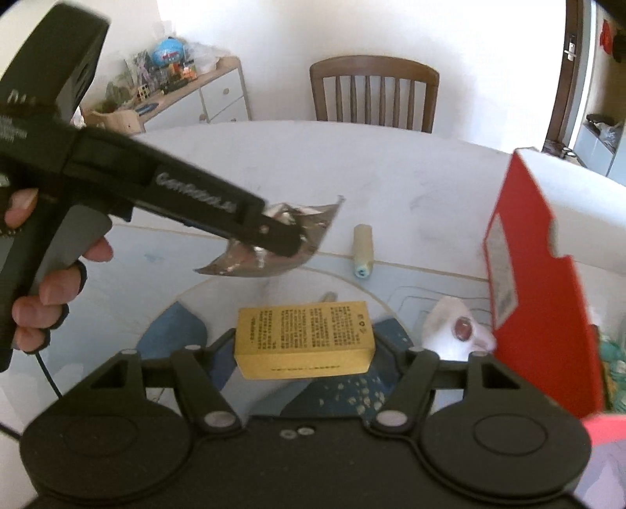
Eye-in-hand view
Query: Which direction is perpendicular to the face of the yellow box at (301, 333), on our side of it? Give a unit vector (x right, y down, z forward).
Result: x=-0.02, y=-0.72, z=-0.70
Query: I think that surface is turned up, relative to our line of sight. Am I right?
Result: yes
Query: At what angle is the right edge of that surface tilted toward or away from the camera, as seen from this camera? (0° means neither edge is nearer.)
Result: 3 degrees toward
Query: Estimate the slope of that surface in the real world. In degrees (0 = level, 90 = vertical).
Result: 5 degrees
